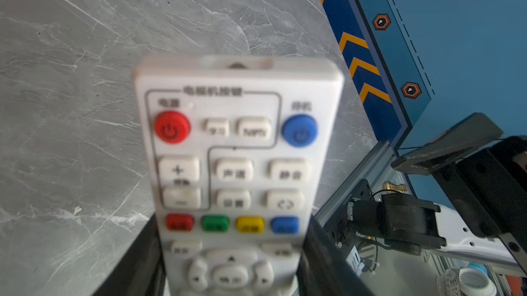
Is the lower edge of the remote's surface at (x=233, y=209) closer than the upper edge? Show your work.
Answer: Normal (right, down, forward): x=0.11, y=0.63, z=-0.77
Result: no
